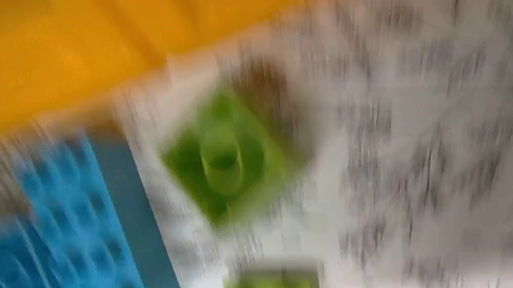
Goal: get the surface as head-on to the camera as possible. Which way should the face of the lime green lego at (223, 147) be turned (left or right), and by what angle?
turn it right by 30 degrees
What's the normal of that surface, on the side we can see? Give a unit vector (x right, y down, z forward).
[-0.45, -0.01, -0.89]
